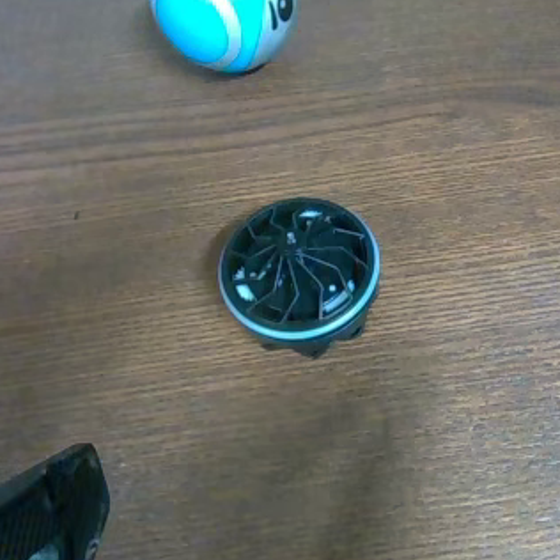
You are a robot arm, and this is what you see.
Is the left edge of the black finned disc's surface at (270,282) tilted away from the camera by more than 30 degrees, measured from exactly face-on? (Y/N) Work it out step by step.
Normal (right, down, forward): (-0.21, -0.46, -0.86)
Result: N
